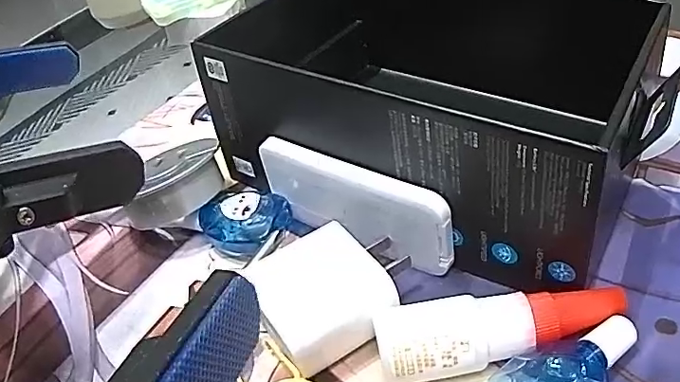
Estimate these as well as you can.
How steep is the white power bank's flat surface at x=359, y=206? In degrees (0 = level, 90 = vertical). 90 degrees
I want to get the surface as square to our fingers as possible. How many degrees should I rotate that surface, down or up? turn it up by 19 degrees
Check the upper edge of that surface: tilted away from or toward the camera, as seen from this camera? toward
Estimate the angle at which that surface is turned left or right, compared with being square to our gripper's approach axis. left by 25 degrees
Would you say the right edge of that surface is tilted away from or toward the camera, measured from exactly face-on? toward
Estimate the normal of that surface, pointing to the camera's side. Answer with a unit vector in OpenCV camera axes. [-0.58, 0.59, -0.56]
